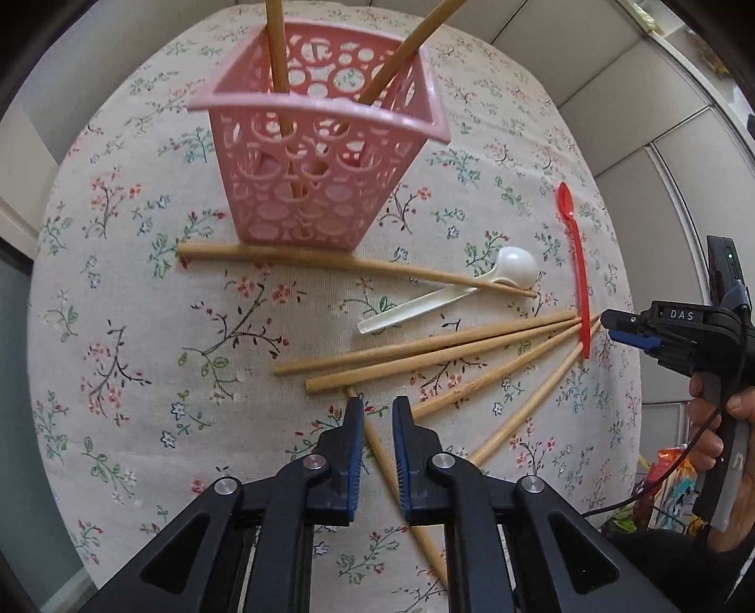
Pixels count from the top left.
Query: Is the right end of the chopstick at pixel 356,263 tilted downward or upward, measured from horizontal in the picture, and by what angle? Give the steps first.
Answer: Ends: right 536,295; left 175,250
Result: down by 7 deg
